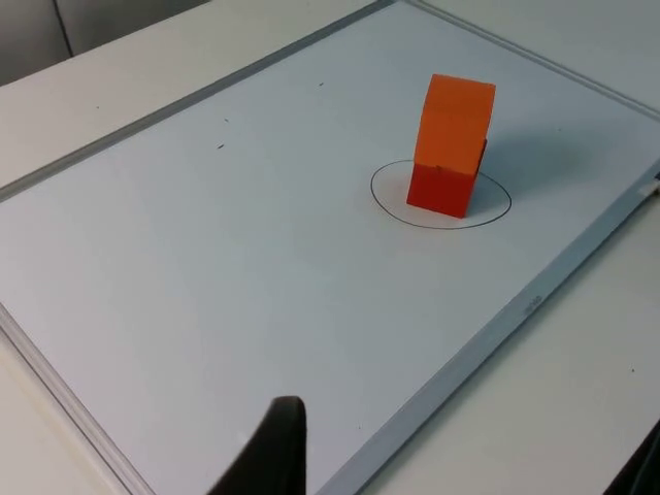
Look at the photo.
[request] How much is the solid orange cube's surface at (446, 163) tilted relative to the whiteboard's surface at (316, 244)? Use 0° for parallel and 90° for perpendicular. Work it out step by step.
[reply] Normal (right, down, forward): [-0.33, 0.69, -0.65]
Other normal: [0.01, -0.67, -0.74]
Result: 89°
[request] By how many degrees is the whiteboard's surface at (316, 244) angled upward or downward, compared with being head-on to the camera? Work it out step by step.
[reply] Normal (right, down, forward): [0.01, -0.67, -0.74]
Result: upward by 43°
